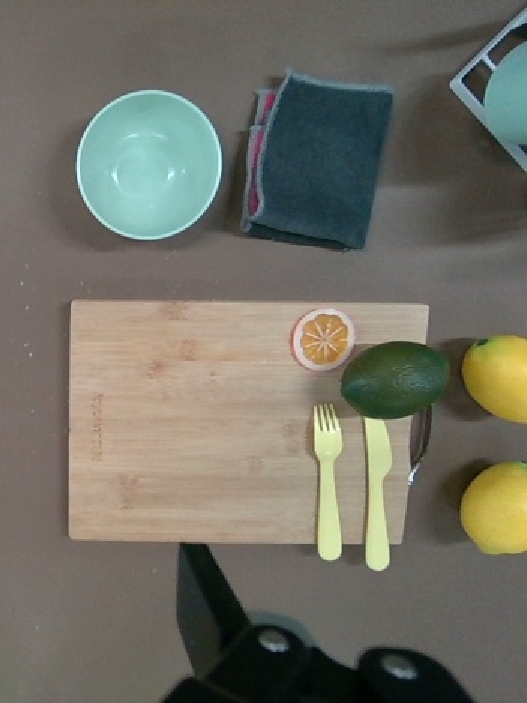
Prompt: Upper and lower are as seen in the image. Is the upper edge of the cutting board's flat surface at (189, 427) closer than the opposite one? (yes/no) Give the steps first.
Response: Normal (right, down, forward): x=0.30, y=0.18, z=-0.94
Result: yes

